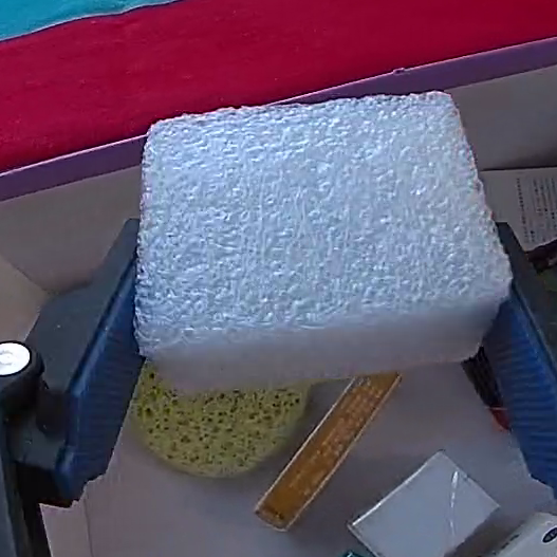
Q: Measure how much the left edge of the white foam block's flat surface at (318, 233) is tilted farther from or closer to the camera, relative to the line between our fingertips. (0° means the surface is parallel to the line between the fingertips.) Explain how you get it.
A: Normal (right, down, forward): [-0.11, -0.45, -0.88]
Line between the fingertips: [1.00, 0.01, -0.05]
Result: 4° farther from the camera
